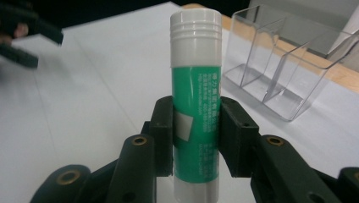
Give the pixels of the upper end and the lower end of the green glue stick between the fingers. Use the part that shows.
(193, 9) and (198, 202)
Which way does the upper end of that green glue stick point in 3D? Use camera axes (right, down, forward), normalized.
x=-0.03, y=-0.99, z=-0.10
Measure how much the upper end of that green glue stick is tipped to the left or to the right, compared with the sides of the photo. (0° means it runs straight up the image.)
1° to the left
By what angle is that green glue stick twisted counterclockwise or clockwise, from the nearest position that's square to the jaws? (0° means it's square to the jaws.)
2° counterclockwise
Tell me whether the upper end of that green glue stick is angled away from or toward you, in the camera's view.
Toward me
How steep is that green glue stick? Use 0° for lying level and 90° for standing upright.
50°
